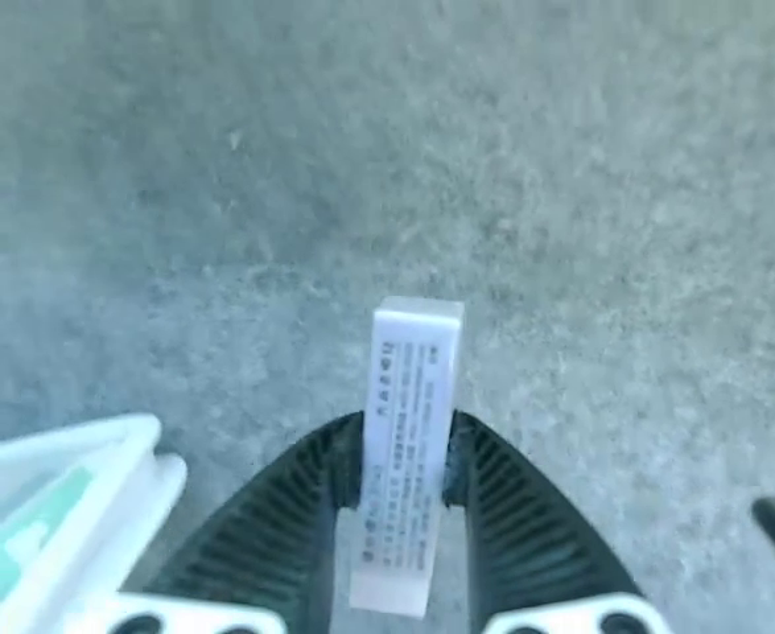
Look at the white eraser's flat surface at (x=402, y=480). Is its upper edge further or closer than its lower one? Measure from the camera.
Closer.
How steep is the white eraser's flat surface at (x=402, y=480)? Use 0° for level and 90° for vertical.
11°.
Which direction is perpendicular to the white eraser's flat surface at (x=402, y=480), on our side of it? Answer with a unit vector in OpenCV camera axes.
(-0.10, 0.26, -0.96)
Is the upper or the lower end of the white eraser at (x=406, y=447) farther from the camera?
Lower.
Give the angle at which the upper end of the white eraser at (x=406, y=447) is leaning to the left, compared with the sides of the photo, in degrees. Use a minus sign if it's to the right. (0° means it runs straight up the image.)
-6
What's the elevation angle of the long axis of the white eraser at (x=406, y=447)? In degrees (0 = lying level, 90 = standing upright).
10°.
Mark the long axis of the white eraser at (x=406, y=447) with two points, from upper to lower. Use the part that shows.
(x=423, y=298) and (x=387, y=615)
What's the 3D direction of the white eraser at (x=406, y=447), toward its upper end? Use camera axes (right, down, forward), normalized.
(0.09, -0.96, -0.27)
